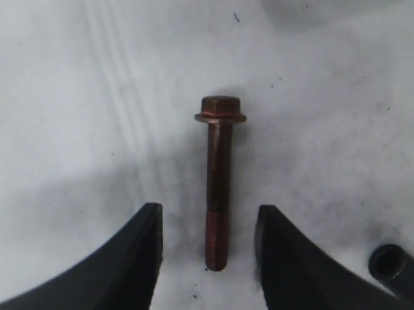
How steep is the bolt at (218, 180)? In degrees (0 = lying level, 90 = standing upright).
2 degrees
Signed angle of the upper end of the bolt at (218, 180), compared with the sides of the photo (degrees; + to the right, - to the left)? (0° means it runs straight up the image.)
2
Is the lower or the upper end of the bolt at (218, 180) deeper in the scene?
lower
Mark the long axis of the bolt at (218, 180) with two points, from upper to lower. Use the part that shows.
(221, 95) and (215, 271)
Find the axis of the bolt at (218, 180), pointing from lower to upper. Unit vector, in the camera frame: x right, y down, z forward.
(0.02, -0.98, -0.21)
